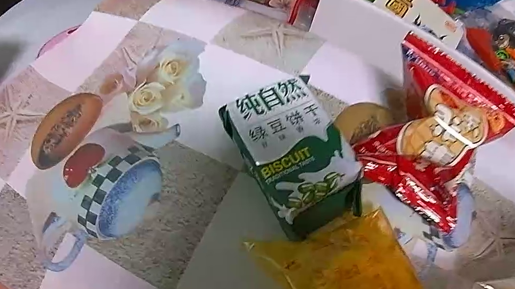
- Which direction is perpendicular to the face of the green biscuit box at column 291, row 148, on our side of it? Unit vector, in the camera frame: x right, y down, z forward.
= [-0.04, -0.50, -0.87]
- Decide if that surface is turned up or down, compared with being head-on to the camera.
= Up
